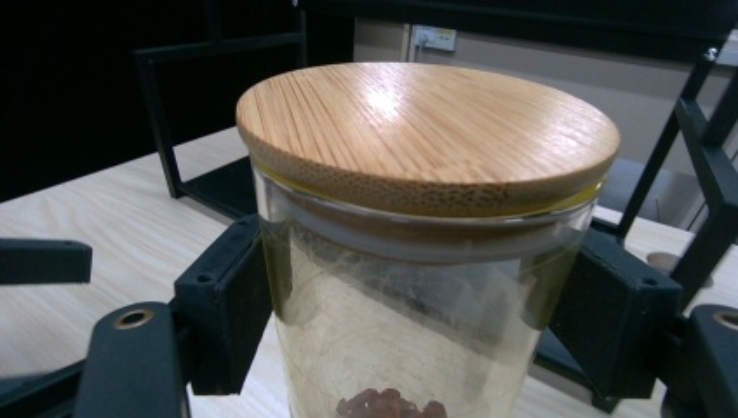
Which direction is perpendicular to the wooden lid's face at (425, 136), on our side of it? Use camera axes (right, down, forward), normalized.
(0.03, -0.84, -0.55)
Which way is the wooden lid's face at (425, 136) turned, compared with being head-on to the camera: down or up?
Up.
